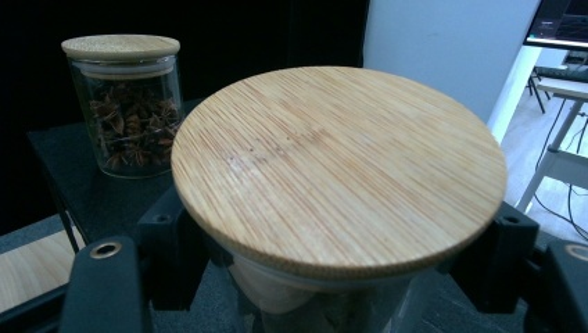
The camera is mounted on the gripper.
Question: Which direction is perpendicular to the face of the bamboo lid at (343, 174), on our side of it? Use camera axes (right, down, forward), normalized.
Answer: x=0.01, y=-0.75, z=-0.66

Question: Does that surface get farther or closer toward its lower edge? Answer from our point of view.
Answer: closer

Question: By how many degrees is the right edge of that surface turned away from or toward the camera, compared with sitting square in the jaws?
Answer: 0°

